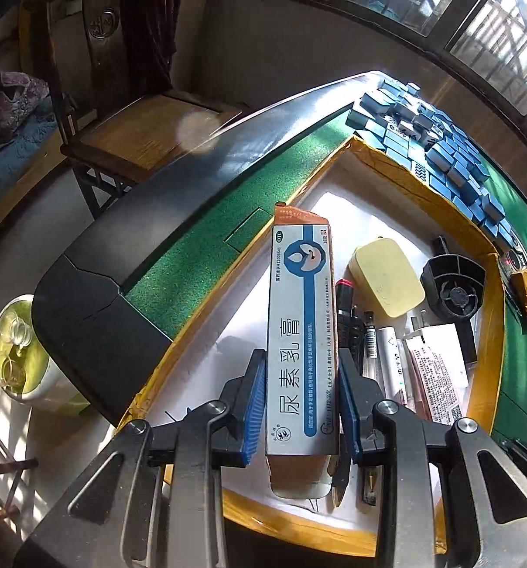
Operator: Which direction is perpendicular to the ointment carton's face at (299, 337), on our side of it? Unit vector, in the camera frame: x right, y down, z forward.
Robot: [-0.14, -0.42, -0.89]
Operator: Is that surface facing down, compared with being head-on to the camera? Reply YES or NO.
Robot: NO
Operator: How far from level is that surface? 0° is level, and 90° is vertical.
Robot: 17 degrees
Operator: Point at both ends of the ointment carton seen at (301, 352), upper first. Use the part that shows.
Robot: (299, 204) and (304, 498)
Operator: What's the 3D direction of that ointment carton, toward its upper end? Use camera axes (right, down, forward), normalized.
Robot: [0.04, -0.91, 0.42]
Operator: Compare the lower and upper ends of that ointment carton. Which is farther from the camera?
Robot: The upper end
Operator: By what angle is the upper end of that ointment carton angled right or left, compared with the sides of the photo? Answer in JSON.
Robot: {"direction": "left", "degrees": 1}
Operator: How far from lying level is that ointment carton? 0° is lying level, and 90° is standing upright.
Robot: 1 degree
